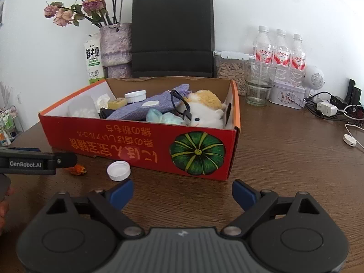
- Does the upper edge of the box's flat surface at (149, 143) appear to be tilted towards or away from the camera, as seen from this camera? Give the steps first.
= Normal (right, down, forward): [-0.24, 0.55, -0.80]
Result: Towards the camera.
